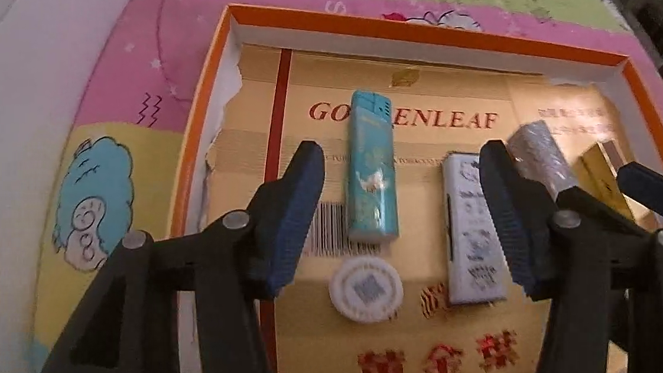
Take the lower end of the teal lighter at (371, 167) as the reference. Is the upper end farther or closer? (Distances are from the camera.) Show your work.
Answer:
Ends: upper (369, 90); lower (373, 243)
Axis, lower to upper (right, down, forward): x=0.04, y=-0.91, z=0.42
Result: Farther
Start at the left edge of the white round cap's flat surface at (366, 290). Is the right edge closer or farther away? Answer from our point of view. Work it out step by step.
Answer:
Normal (right, down, forward): x=0.11, y=-0.23, z=-0.97
Result: Farther away
